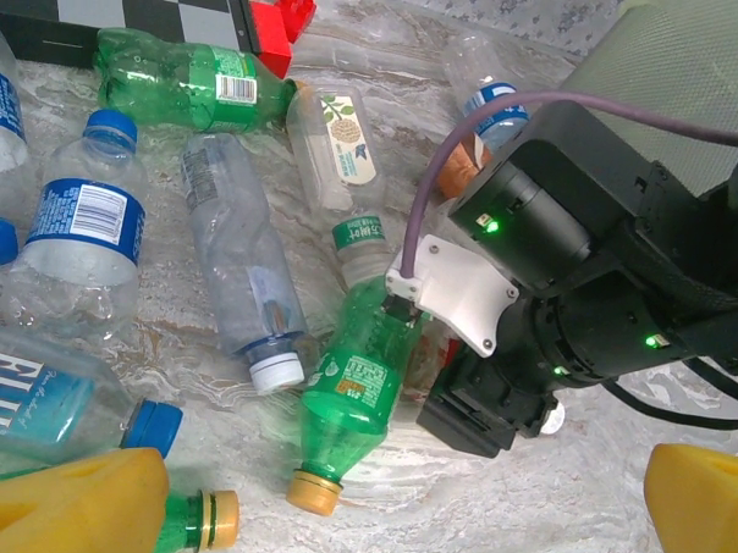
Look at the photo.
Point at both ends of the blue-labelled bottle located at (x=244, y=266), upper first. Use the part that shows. (x=203, y=134) and (x=283, y=388)
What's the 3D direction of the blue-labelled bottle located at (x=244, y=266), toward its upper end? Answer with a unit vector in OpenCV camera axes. [-0.33, -0.92, 0.22]
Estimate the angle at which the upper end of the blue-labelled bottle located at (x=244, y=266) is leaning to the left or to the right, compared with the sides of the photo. 17 deg left
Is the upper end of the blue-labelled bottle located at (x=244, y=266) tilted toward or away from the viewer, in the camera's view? Away
